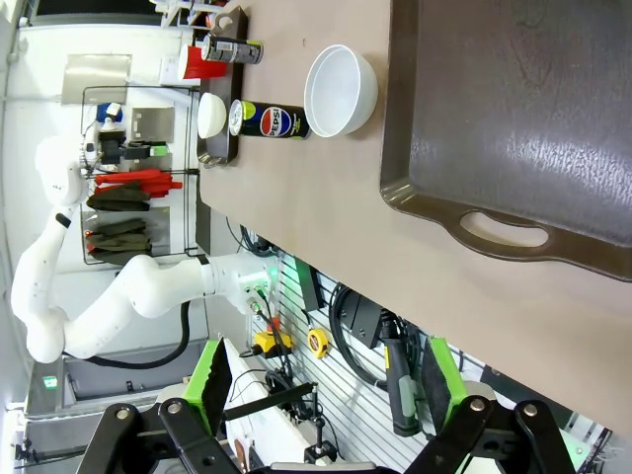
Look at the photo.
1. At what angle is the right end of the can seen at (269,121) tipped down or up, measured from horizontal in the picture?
7 deg down.
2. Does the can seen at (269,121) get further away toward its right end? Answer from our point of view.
Yes.
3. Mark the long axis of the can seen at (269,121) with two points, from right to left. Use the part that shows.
(310,126) and (228,116)
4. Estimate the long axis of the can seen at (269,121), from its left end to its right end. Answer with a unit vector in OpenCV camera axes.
[0.85, -0.03, 0.52]
